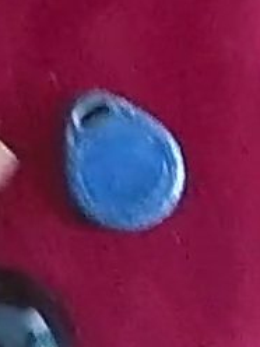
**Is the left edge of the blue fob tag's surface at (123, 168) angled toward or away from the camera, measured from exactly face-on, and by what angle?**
Toward by 1°.

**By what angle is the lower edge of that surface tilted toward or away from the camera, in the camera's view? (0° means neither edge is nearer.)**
Toward by 7°.

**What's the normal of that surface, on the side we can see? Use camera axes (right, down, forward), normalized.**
[0.03, -0.11, -0.99]

